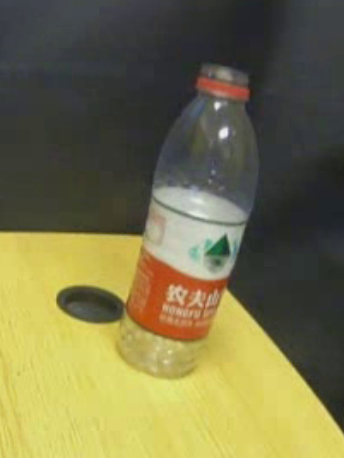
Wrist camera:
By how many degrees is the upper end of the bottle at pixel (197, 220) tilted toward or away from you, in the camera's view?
6 degrees toward me
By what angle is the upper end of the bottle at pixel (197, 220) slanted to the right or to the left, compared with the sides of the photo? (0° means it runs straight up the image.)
14 degrees to the right
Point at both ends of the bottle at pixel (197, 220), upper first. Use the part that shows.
(225, 67) and (149, 372)
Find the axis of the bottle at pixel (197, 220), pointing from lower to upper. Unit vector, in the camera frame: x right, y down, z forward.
x=0.25, y=-0.96, z=-0.13
